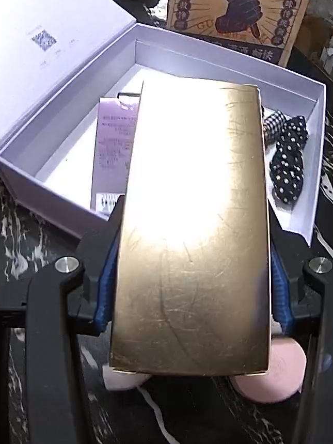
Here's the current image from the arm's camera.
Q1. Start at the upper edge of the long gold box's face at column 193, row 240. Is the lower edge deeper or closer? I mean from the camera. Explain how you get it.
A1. Normal (right, down, forward): x=0.00, y=-0.20, z=-0.98
Result: Closer.

